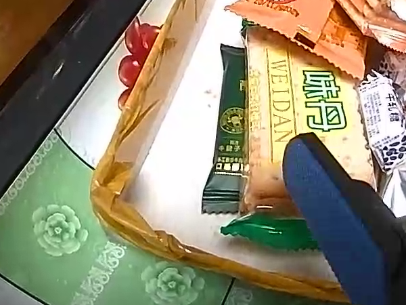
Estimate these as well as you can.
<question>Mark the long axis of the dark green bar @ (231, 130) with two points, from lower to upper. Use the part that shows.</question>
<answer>(222, 215) and (235, 45)</answer>
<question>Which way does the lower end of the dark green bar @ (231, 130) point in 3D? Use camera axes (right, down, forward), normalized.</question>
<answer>[-0.10, 0.85, -0.52]</answer>
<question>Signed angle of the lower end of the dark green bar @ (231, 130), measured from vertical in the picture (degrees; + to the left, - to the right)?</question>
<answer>5</answer>
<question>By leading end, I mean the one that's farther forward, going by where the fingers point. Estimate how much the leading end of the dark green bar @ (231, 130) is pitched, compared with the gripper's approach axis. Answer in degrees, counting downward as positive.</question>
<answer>-26</answer>
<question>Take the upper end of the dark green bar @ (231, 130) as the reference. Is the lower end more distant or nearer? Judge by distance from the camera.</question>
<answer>nearer</answer>
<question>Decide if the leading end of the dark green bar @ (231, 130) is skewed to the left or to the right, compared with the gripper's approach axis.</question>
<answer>right</answer>
